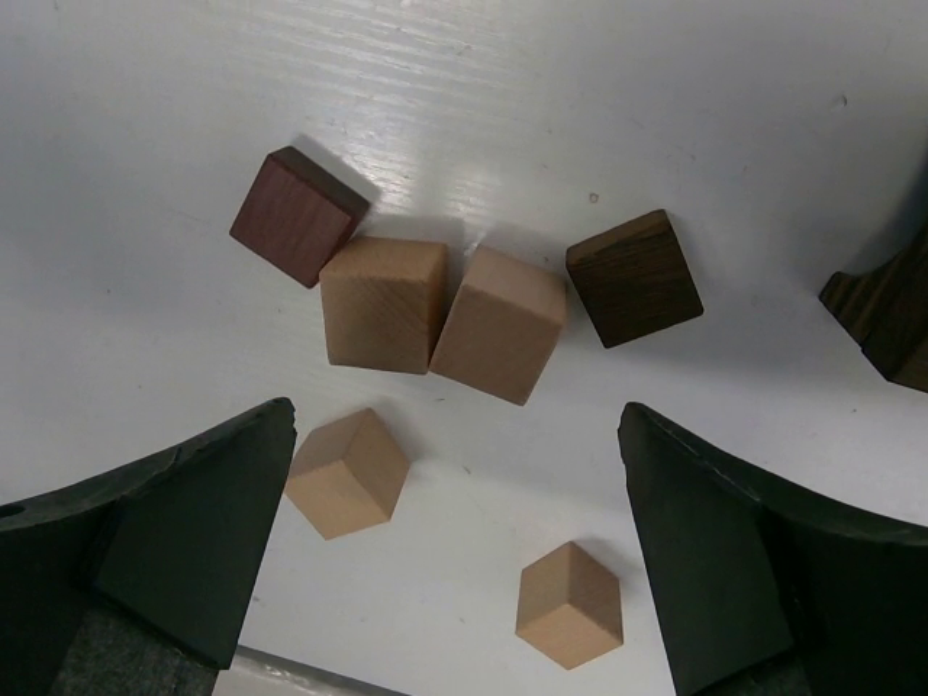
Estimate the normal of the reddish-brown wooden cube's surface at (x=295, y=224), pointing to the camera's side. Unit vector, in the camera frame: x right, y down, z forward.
[-0.16, 0.48, -0.86]

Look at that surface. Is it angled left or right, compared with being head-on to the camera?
left

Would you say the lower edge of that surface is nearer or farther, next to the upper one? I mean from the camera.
farther

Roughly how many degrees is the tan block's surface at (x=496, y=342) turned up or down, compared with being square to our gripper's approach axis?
up by 22°

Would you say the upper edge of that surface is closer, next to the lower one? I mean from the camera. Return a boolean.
true

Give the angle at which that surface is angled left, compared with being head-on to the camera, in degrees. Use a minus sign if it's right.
5

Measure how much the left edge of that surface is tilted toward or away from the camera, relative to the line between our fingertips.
away from the camera by 6°

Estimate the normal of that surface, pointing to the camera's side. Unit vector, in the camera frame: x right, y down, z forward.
[-0.13, 0.47, -0.87]

